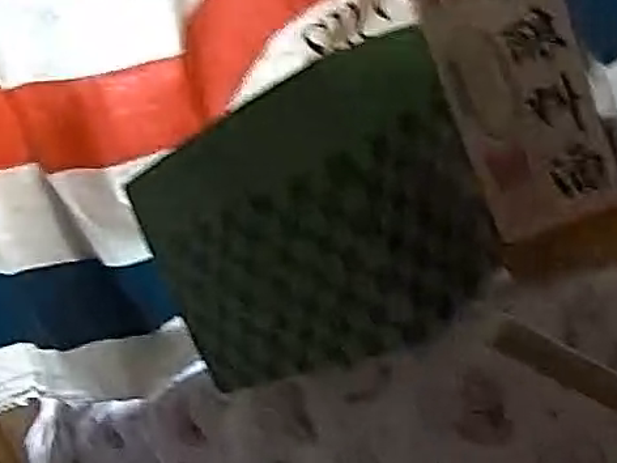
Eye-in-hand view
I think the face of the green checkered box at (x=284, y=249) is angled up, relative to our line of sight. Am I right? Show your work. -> Normal (right, down, forward): x=-0.61, y=0.40, z=-0.68
Result: no
